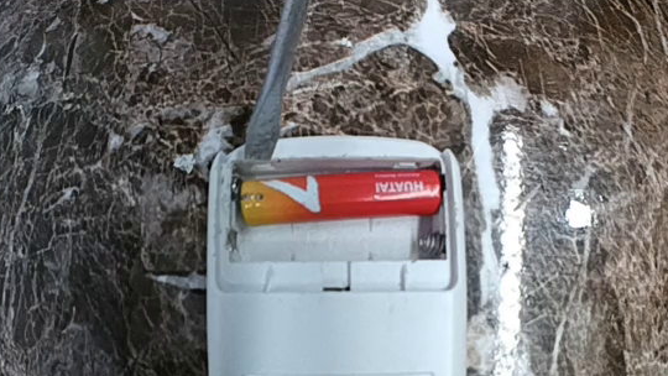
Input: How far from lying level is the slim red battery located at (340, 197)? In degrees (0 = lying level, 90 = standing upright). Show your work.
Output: Ends: right (441, 192); left (240, 204)
Axis, left to right (right, down, forward): [1.00, -0.06, 0.03]
Up: [-0.05, -0.26, -0.96]
Result: 3°
